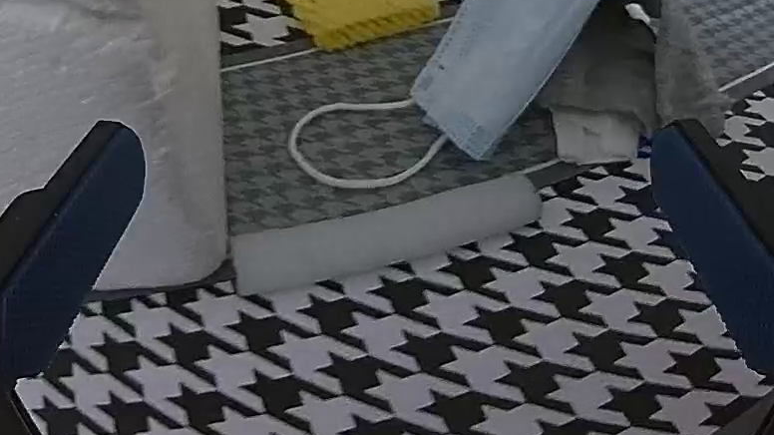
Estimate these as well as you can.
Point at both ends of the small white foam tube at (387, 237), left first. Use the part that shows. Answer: (232, 272) and (538, 190)
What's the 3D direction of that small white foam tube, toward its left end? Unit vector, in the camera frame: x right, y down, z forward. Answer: [-0.96, 0.26, -0.11]
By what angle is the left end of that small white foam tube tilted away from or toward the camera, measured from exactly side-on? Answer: toward by 6°
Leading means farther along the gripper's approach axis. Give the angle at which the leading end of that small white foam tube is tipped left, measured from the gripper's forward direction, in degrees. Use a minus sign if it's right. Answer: -75
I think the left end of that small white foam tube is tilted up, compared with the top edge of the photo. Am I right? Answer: nope
